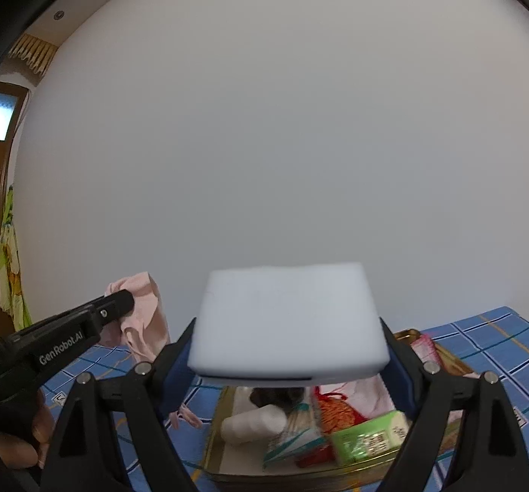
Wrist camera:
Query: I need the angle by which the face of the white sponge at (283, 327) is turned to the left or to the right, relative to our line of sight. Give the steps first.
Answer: Normal (right, down, forward): [-0.09, -0.76, -0.64]
Result: To the left by 3°.
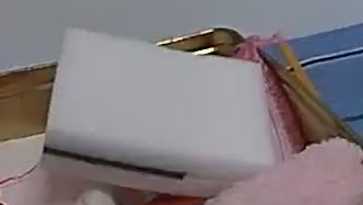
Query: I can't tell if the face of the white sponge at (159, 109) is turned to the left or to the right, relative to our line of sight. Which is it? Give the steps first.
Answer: Normal (right, down, forward): [0.34, -0.61, -0.72]
Result: To the right.
